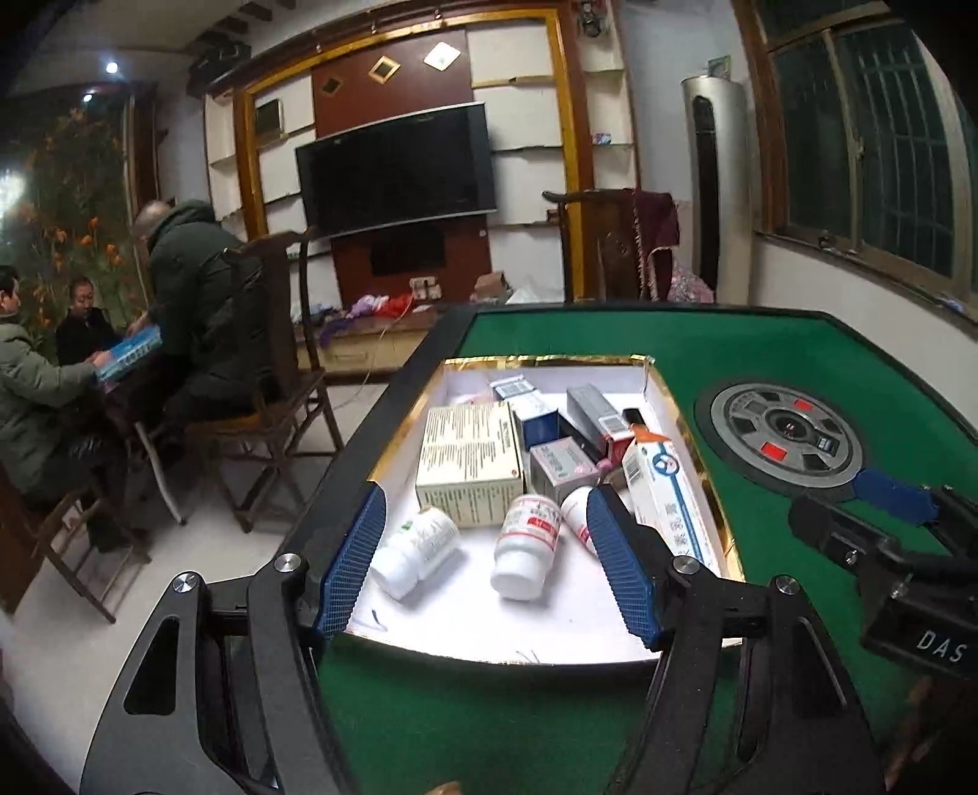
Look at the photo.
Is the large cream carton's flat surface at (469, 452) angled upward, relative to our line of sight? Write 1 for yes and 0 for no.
1
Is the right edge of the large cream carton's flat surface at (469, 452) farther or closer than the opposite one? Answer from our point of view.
Closer
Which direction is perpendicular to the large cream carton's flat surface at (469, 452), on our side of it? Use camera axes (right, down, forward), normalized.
[-0.09, -0.87, -0.48]
